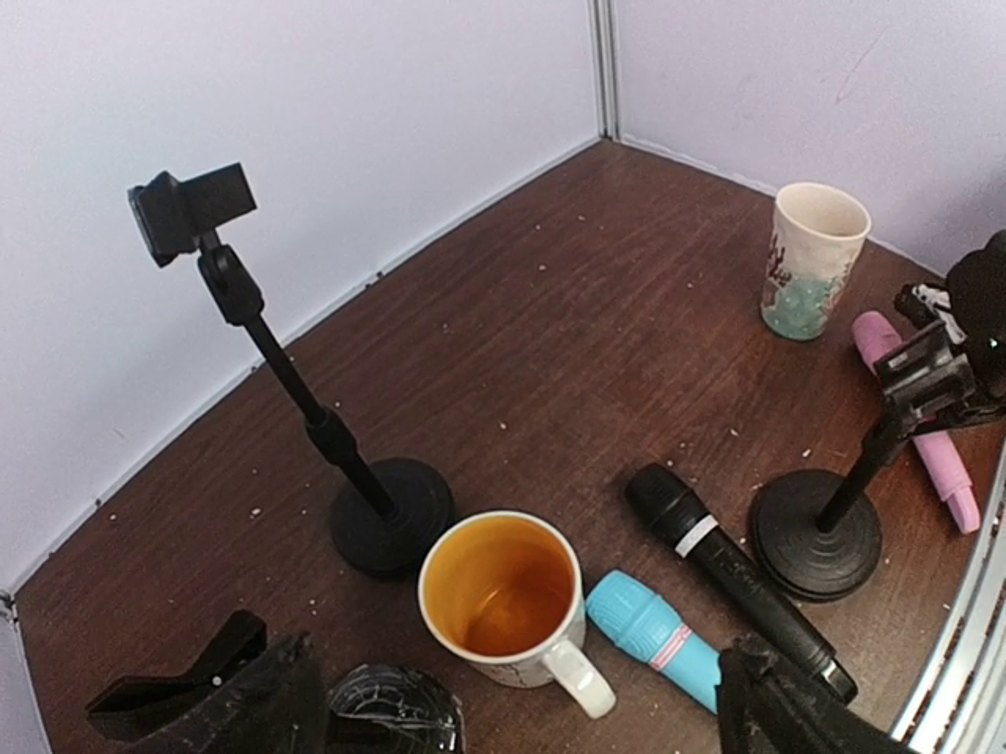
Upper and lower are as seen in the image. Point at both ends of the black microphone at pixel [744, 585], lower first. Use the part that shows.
[854, 696] and [635, 475]
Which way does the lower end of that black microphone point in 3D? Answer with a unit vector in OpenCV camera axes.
(0.59, 0.60, -0.54)
